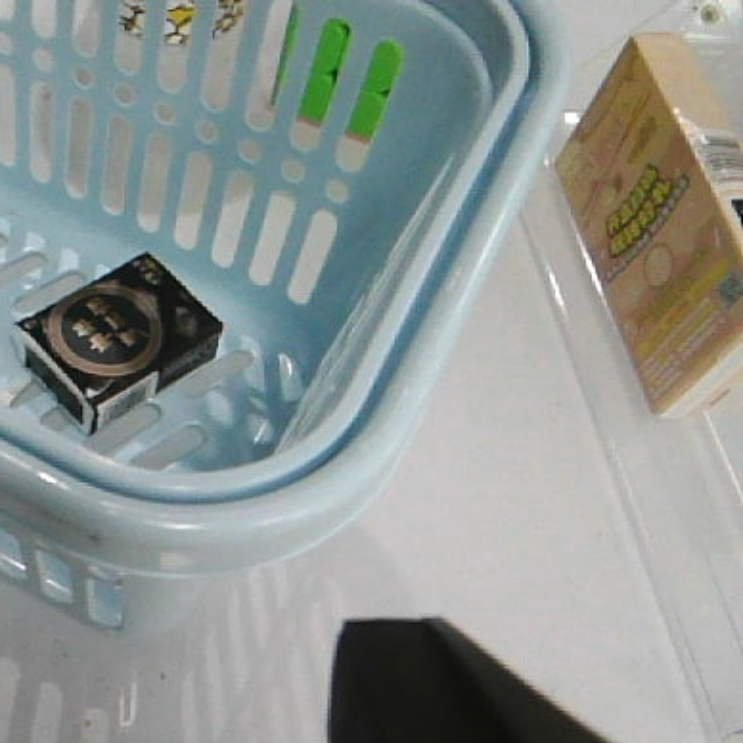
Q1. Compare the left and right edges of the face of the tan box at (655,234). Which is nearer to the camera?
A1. Right

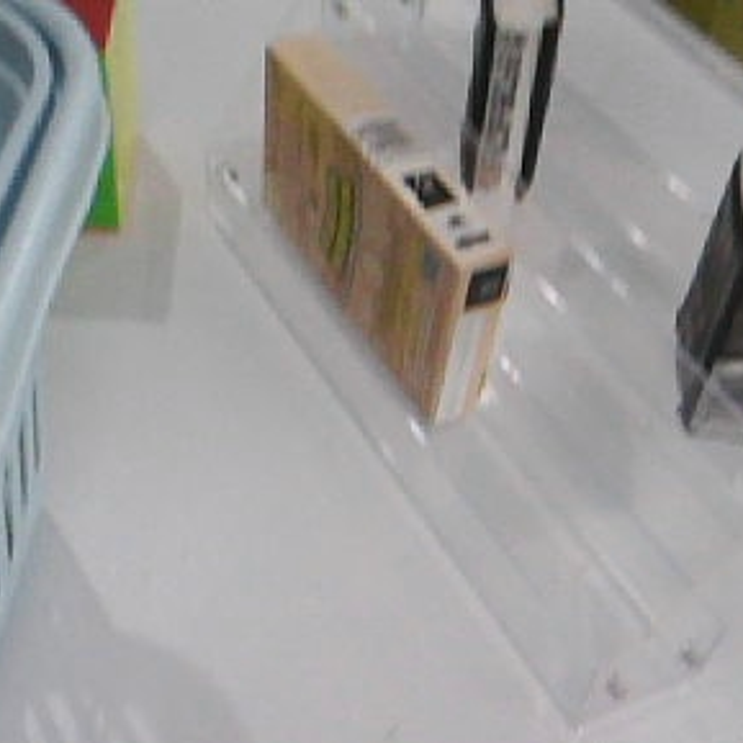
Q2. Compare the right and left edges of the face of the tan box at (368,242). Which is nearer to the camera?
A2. Right

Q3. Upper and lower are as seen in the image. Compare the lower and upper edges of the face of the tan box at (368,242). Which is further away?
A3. Lower

